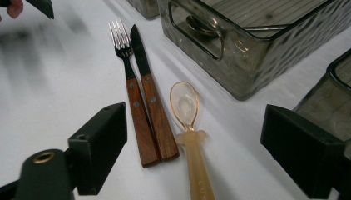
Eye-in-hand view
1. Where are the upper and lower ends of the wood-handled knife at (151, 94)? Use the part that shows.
(132, 25) and (170, 159)
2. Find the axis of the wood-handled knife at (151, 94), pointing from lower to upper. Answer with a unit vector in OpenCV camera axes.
[-0.29, -0.76, 0.58]
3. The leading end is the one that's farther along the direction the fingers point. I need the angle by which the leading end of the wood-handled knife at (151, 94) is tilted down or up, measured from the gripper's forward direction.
36 degrees up
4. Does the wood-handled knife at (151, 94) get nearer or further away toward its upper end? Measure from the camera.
Further away
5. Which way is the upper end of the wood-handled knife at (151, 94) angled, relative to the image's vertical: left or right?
Left
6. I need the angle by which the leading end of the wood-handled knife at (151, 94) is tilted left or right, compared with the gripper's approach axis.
21 degrees left
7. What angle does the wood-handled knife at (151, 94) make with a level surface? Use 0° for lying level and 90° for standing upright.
3 degrees
